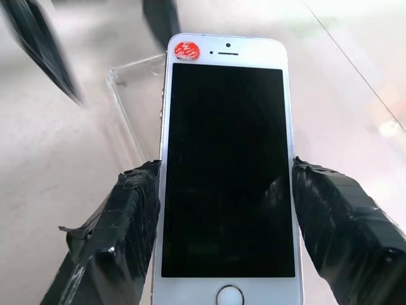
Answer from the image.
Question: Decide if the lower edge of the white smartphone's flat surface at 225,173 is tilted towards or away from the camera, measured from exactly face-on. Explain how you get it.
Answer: Normal (right, down, forward): x=0.06, y=-0.27, z=-0.96
Result: Towards.

